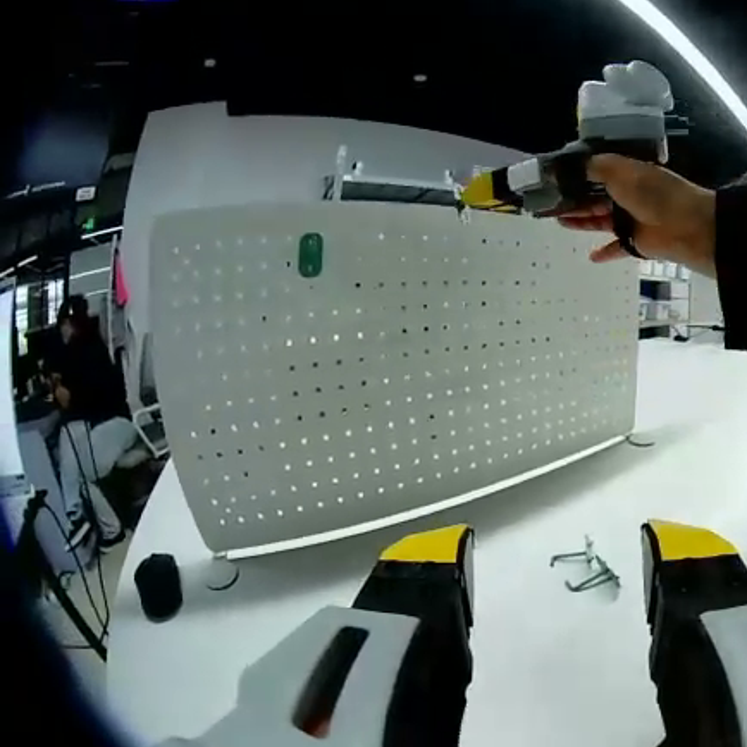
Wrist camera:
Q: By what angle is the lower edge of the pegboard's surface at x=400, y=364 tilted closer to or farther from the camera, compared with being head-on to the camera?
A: Farther from the camera by 9 deg
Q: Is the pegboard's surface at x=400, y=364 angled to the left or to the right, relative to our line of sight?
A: To the right
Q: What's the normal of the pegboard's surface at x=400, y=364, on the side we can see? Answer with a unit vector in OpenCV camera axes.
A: (0.23, 0.17, -0.96)
